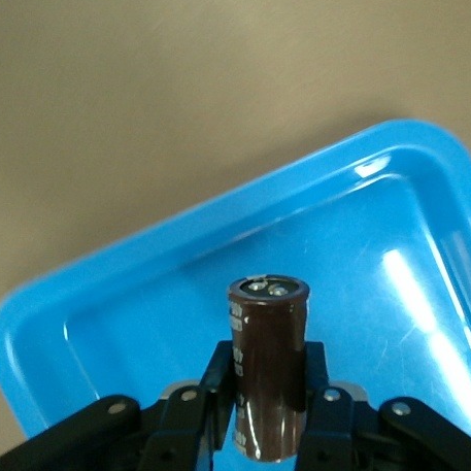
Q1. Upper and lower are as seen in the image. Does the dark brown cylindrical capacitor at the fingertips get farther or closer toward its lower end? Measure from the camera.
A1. farther

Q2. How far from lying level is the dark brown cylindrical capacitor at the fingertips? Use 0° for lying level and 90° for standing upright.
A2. 1°

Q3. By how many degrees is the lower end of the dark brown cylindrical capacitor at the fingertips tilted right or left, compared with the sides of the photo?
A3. right by 1°

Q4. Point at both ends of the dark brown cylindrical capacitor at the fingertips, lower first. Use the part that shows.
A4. (270, 461) and (266, 275)

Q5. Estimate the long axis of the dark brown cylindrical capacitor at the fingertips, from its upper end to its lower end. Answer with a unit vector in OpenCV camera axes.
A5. (0.03, 0.99, 0.13)

